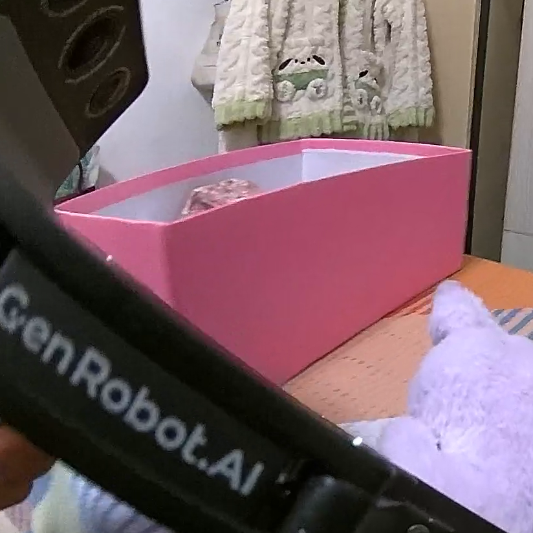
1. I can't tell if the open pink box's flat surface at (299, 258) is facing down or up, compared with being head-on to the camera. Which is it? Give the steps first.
Normal (right, down, forward): x=0.66, y=0.17, z=-0.73
Result: down
